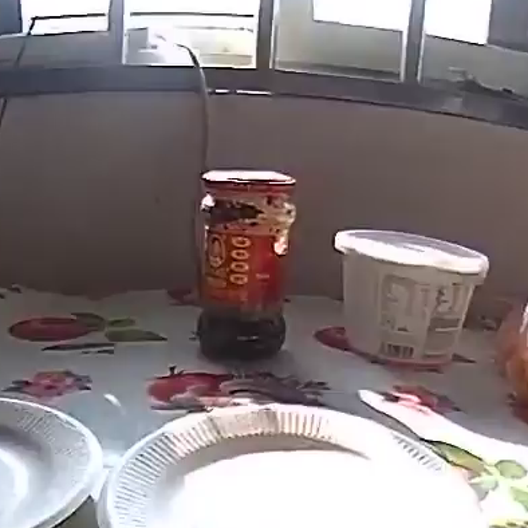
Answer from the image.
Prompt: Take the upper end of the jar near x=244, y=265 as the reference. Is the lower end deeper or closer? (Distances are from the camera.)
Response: Deeper.

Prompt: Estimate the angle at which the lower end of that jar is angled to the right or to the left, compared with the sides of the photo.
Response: 3 degrees left.

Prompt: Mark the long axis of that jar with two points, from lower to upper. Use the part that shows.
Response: x=238, y=361 and x=250, y=169

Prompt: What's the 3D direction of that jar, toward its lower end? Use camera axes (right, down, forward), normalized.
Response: x=-0.07, y=0.97, z=0.22

